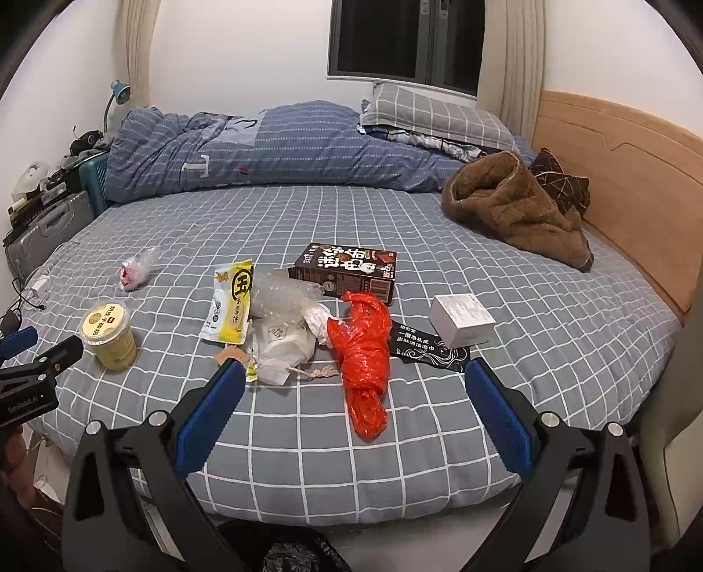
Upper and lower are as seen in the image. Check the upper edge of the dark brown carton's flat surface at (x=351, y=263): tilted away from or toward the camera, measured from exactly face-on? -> Away.
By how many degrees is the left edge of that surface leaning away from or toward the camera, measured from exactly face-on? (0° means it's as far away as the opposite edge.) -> 6° toward.
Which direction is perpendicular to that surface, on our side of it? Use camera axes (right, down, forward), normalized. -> (0.05, -0.83, -0.56)
